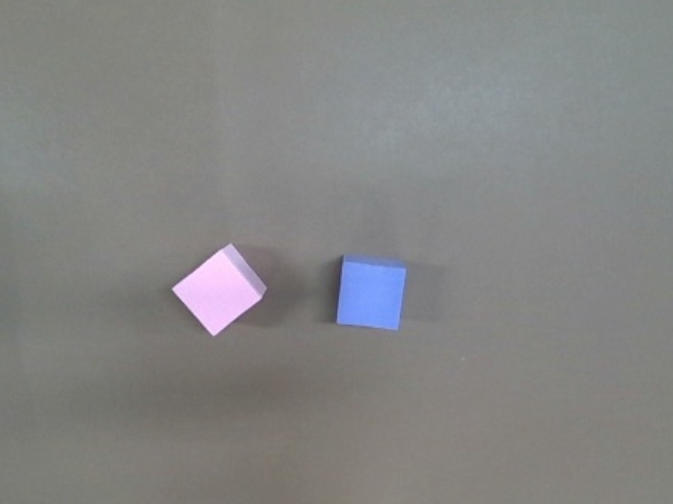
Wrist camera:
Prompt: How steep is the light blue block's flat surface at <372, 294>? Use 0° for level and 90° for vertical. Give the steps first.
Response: Normal (right, down, forward): (-0.05, 0.09, -0.99)
Up: (-0.02, 0.11, -0.99)
Result: 2 degrees

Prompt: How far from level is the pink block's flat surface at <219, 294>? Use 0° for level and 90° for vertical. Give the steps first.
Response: Normal (right, down, forward): (-0.01, 0.10, -1.00)
Up: (-0.02, 0.11, -0.99)
Result: 1 degree

